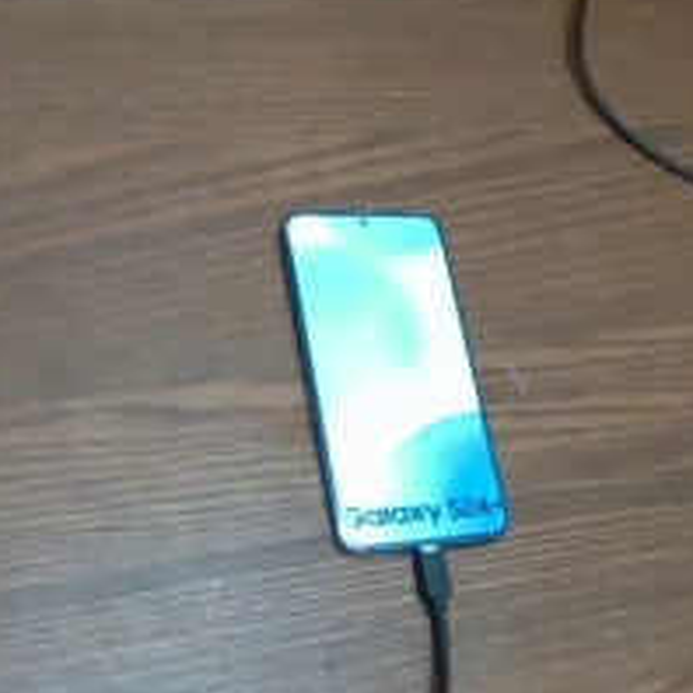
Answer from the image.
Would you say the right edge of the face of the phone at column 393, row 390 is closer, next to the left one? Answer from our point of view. No.
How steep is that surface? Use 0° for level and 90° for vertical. 1 deg.
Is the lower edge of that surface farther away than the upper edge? No.
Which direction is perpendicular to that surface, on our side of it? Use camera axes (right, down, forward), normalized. (0.25, -0.47, -0.85)
